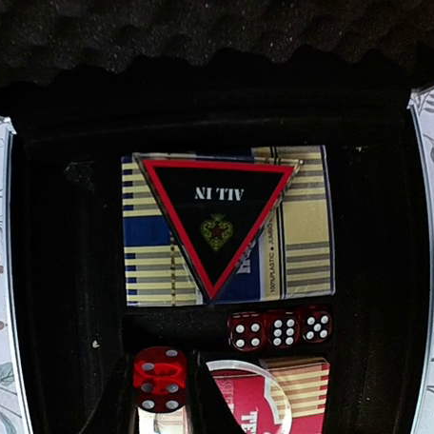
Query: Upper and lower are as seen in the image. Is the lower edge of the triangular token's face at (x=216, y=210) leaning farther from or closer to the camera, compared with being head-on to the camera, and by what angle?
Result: Closer by 5 deg.
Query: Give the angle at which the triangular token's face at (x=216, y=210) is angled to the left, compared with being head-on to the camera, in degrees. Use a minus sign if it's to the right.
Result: -3
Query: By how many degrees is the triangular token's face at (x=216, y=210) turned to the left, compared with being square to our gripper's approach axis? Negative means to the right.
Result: 8
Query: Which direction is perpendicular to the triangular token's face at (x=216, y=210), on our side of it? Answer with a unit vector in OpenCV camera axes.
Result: (0.05, -0.07, -1.00)
